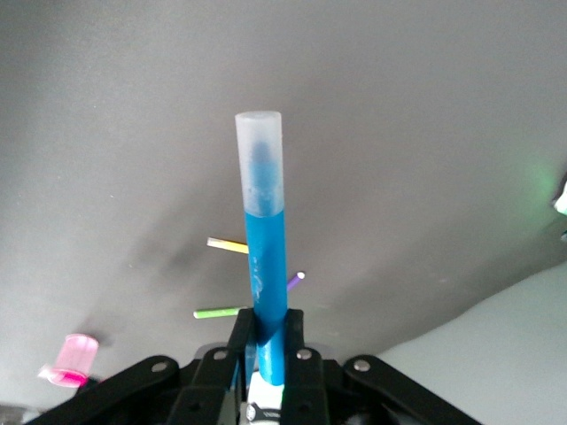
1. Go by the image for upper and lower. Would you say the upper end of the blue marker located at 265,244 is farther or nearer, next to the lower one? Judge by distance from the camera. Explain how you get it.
Ends: upper 256,111; lower 275,385
Axis, lower to upper (right, down, forward): x=-0.04, y=-0.89, z=-0.45
Result: nearer
